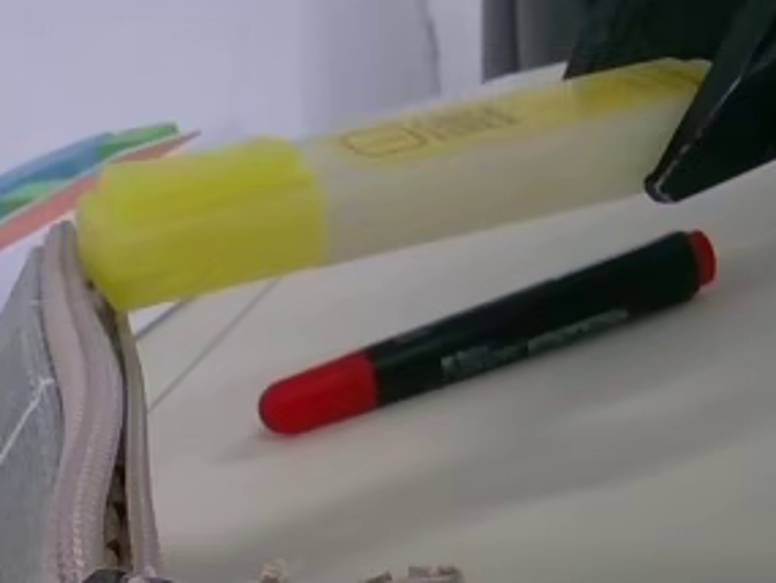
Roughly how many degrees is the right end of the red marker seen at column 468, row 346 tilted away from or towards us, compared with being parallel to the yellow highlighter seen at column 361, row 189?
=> towards by 23°
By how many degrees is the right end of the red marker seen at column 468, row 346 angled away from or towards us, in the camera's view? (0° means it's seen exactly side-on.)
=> away by 12°
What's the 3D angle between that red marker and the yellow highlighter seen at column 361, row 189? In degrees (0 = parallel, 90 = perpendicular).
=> 24°
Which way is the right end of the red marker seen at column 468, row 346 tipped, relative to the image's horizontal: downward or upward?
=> up
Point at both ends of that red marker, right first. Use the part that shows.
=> column 715, row 258 and column 261, row 418
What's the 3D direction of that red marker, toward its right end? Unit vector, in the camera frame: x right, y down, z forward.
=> x=0.94, y=-0.31, z=0.15
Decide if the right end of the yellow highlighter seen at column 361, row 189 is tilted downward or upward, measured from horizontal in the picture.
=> up
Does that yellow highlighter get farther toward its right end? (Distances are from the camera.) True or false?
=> true
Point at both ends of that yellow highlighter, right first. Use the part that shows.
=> column 703, row 111 and column 80, row 252
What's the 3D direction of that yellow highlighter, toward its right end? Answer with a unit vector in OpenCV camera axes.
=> x=0.84, y=-0.16, z=0.52
